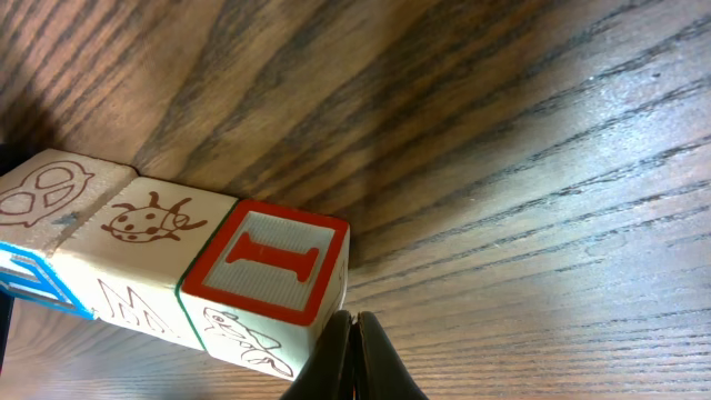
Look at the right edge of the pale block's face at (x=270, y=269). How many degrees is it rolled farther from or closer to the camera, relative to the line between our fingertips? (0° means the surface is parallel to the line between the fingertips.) farther by 5°
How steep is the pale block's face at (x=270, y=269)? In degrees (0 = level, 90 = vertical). 87°
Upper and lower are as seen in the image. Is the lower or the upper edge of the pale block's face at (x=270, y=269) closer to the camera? lower
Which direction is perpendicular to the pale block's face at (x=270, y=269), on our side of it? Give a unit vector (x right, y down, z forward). (0.09, -0.70, -0.71)
